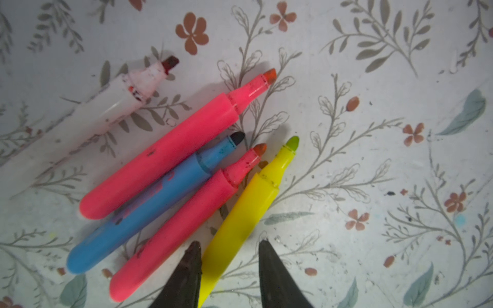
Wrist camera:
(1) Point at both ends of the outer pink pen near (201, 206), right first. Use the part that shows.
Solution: (265, 144) and (109, 295)
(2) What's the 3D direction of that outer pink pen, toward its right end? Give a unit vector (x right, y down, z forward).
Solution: [0.73, -0.68, -0.08]
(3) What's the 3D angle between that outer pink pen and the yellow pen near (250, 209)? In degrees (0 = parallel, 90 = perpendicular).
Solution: 14 degrees
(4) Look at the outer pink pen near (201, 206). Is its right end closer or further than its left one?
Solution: Closer
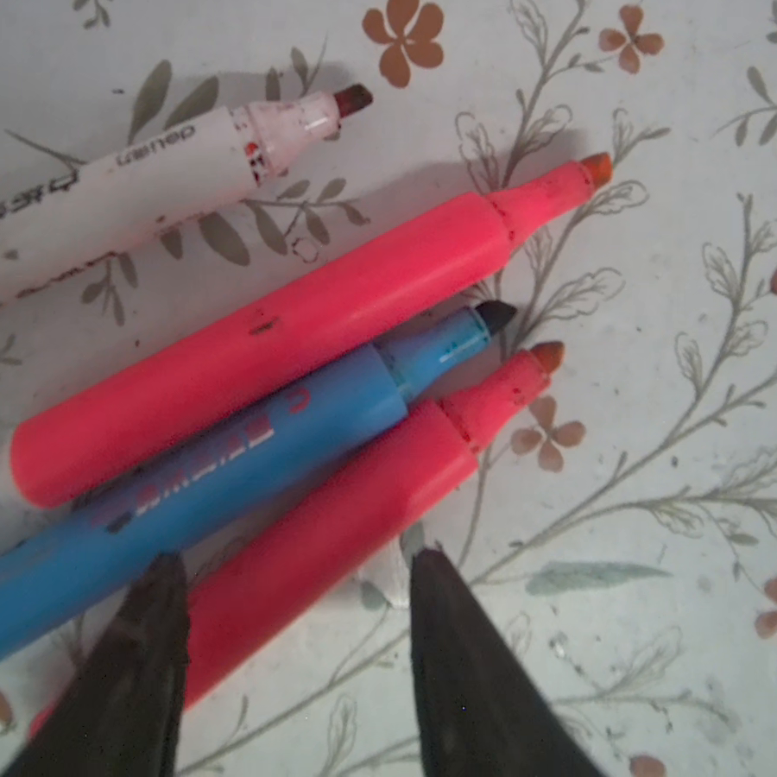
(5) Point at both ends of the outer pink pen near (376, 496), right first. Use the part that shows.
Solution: (562, 344) and (167, 664)
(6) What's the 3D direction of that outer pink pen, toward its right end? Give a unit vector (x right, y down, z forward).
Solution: [0.80, -0.60, 0.02]
